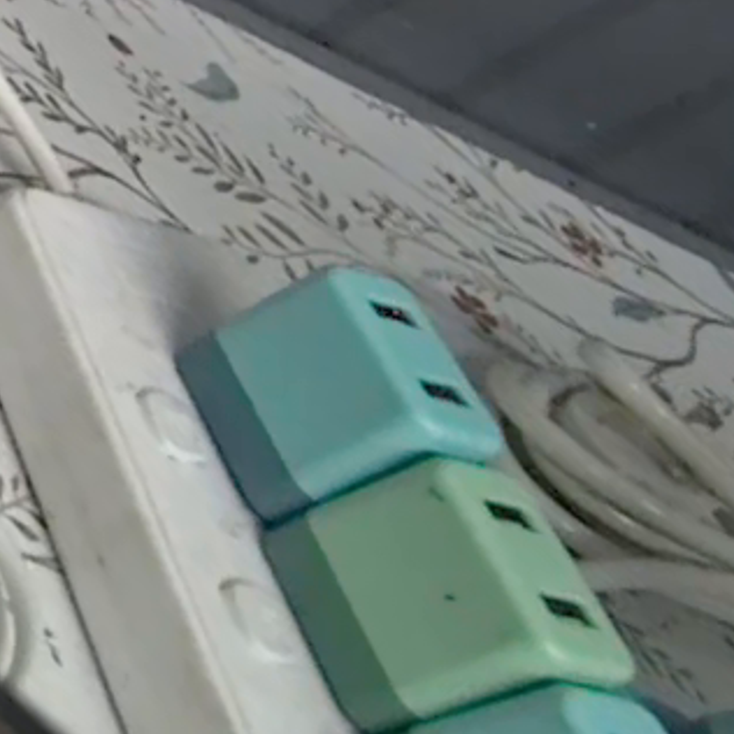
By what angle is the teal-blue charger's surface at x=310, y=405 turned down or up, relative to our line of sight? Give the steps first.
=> Normal (right, down, forward): x=-0.56, y=-0.08, z=-0.83
Result: Up by 5°
